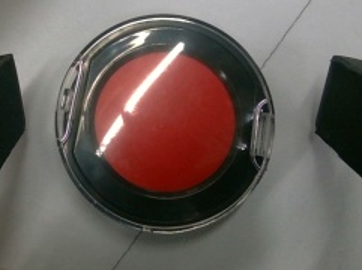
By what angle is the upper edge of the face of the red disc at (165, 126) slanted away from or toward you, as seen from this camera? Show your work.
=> Normal (right, down, forward): (0.13, -0.08, -0.99)
Result: 6 degrees away
